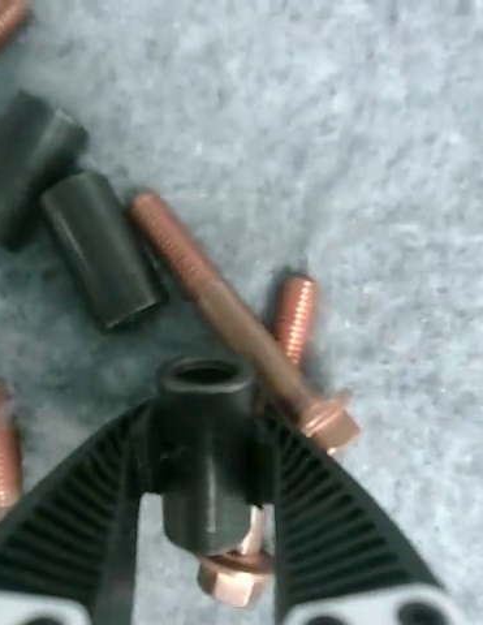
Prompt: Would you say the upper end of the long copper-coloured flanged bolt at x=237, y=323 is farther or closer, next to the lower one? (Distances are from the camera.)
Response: Farther.

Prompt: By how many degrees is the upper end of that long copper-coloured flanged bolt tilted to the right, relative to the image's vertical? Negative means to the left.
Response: -39

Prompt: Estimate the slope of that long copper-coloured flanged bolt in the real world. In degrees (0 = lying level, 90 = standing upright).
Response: 8°.

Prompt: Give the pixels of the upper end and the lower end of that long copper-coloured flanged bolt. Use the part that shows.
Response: x=135, y=198 and x=340, y=449

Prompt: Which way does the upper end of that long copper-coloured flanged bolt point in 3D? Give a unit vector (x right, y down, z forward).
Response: x=-0.62, y=-0.76, z=0.19

